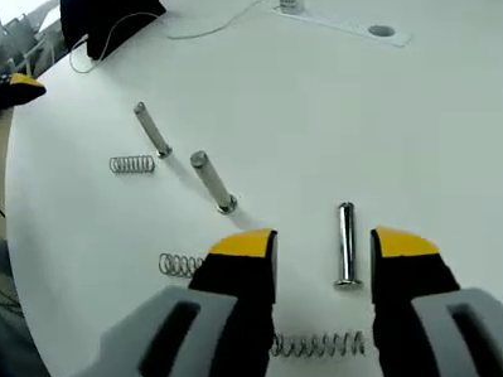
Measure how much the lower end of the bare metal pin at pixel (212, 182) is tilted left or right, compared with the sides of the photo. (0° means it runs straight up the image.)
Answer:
32° right
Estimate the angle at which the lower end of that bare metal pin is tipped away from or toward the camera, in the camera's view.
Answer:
51° away
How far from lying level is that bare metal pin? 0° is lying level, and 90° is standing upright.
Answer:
90°
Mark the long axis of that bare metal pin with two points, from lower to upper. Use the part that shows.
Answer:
(232, 211) and (195, 153)
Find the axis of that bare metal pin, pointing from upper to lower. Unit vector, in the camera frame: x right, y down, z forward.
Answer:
(0.24, 0.52, 0.82)
